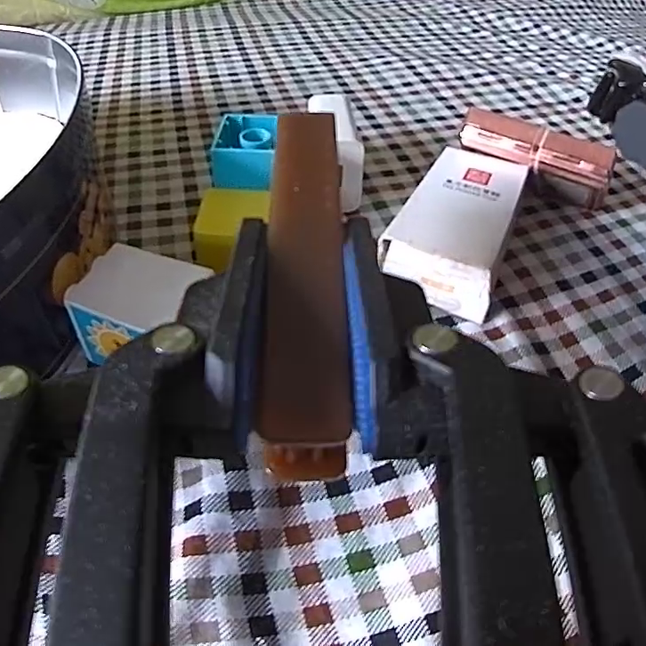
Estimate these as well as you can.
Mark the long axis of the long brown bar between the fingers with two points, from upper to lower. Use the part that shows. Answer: (x=306, y=113) and (x=306, y=479)
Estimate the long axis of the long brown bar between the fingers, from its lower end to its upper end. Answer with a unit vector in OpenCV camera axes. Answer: [-0.02, -0.87, 0.49]
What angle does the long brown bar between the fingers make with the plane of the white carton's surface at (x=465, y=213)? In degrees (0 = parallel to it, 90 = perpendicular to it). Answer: 11°
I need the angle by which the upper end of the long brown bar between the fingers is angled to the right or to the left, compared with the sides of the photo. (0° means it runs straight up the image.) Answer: 0°
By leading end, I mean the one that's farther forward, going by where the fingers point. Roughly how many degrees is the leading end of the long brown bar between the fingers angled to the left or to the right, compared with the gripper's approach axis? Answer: Right by 1°
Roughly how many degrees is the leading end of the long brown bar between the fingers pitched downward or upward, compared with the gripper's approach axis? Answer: Up by 21°
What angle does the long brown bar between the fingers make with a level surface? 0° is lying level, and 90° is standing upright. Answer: 11°
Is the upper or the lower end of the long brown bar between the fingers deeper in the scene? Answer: Upper
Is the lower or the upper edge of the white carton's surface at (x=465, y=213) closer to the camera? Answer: Lower
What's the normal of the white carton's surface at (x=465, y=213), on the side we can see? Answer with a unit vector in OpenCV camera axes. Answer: [0.05, -0.65, -0.76]
